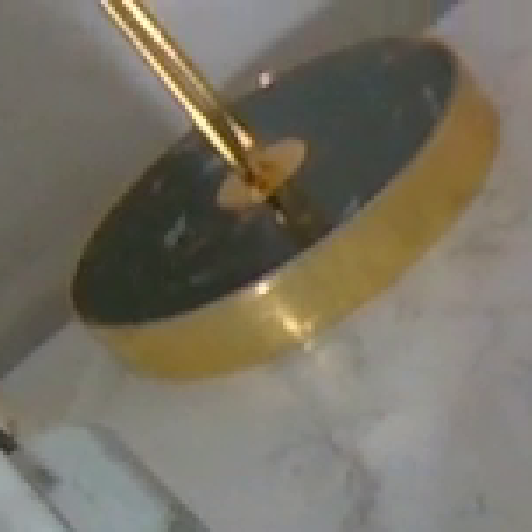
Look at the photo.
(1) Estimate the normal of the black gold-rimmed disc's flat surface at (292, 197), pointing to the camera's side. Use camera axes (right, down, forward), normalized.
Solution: x=-0.59, y=-0.72, z=-0.35
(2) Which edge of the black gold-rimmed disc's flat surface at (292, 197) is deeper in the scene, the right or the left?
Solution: the left edge
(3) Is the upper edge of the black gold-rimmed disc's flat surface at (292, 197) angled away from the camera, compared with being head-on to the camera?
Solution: yes
